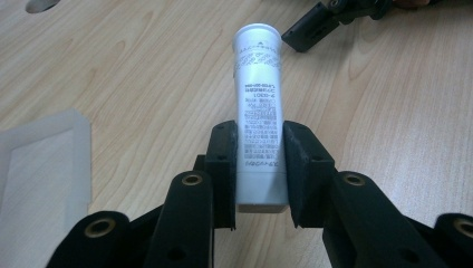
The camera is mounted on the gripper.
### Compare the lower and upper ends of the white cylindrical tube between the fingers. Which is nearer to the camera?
Lower

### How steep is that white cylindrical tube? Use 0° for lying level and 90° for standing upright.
7°

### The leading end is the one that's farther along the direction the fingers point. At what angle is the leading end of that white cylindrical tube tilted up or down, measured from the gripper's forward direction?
Up by 51°

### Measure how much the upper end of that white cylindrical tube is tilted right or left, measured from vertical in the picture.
Left by 1°

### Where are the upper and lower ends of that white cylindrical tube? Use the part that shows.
(x=258, y=23) and (x=260, y=212)

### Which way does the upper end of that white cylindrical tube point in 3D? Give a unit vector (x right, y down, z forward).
(0.03, -0.93, 0.37)

